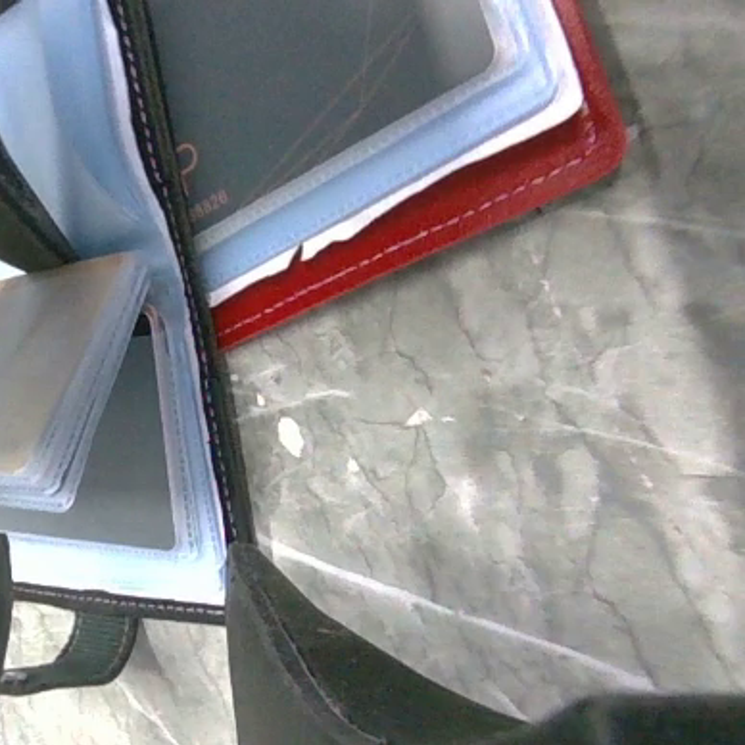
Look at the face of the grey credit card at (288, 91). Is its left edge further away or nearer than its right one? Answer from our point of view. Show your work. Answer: Normal (right, down, forward): [-0.44, 0.13, -0.89]
Result: further away
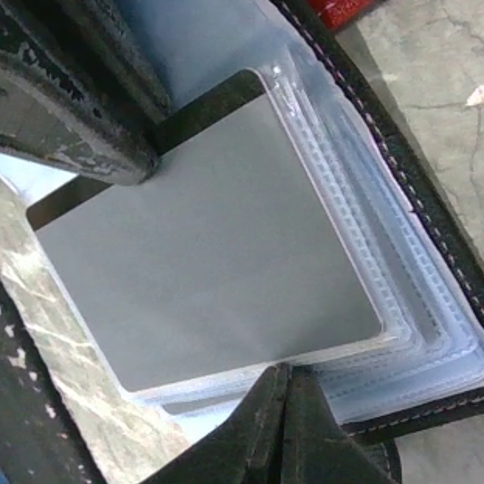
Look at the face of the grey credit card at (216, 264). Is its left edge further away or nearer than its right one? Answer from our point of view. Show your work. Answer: Normal (right, down, forward): [-0.49, 0.39, -0.78]
Result: further away
